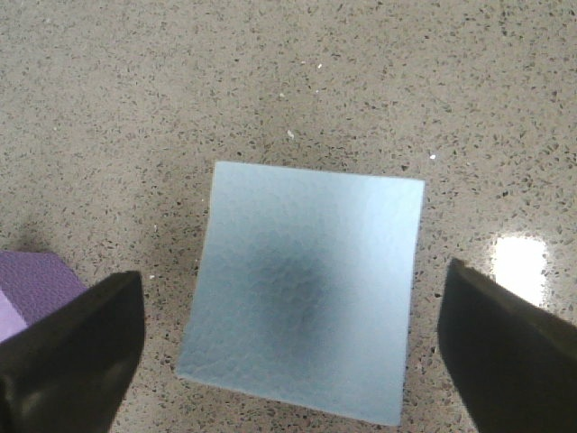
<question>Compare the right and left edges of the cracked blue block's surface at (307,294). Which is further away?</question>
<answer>left</answer>
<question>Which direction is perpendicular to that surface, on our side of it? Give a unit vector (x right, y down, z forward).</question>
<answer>[-0.23, -0.19, -0.95]</answer>
